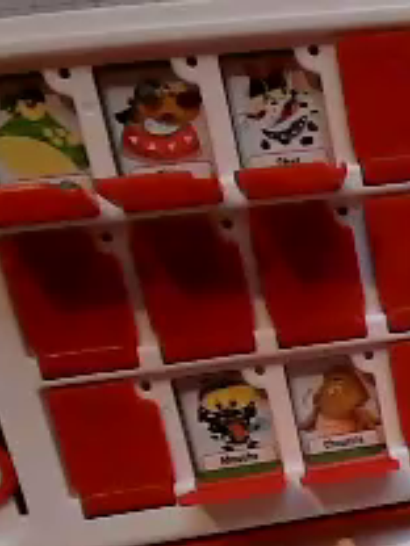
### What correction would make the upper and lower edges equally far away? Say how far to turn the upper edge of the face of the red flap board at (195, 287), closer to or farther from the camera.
turn it 1° closer to the camera

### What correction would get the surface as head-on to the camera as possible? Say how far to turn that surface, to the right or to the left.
turn it 6° to the right

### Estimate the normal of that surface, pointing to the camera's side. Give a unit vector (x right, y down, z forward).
[-0.09, -0.03, -1.00]

